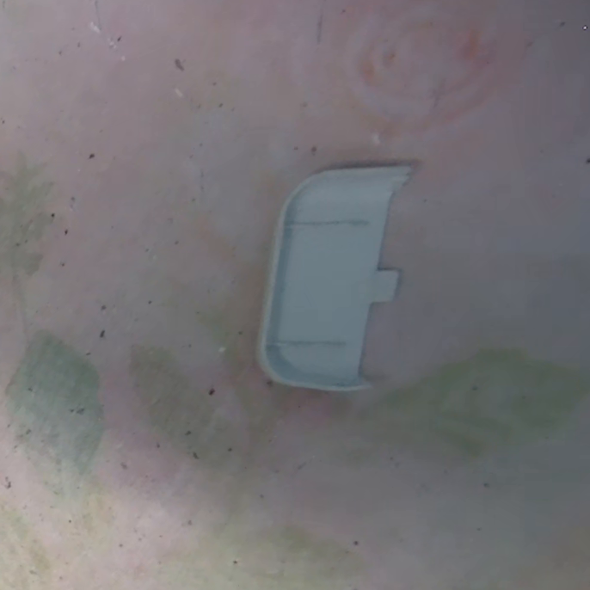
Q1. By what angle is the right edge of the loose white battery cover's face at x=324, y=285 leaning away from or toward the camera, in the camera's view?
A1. 25° away from the camera.

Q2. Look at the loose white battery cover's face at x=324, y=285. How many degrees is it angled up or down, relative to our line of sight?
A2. 8° up.

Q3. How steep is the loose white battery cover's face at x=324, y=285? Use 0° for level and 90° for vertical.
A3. 1°.

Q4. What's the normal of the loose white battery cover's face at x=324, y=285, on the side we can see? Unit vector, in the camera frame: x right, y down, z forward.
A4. (0.39, -0.12, -0.91)

